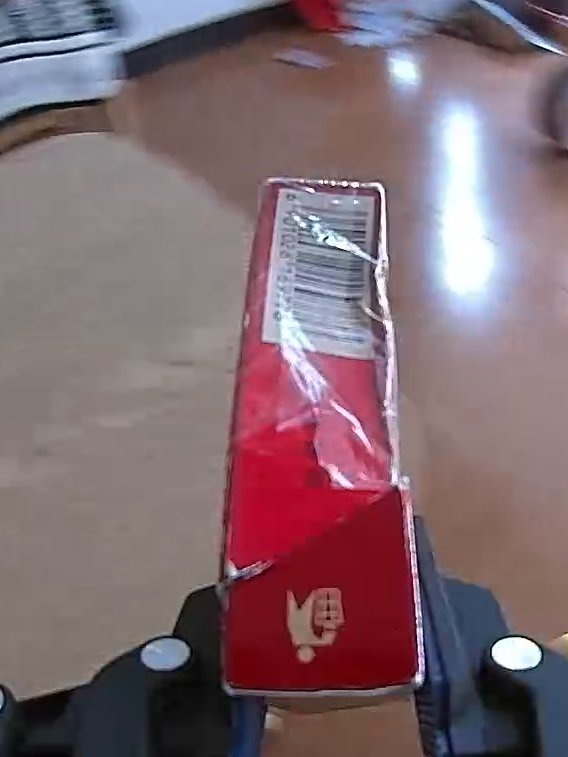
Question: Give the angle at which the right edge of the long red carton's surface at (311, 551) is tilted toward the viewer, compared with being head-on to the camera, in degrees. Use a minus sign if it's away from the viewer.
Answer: 9

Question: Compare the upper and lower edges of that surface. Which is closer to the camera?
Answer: lower

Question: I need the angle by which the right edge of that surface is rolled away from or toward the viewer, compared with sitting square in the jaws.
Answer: toward by 6 degrees

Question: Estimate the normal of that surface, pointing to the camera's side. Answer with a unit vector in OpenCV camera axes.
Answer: [-0.17, -0.58, -0.80]

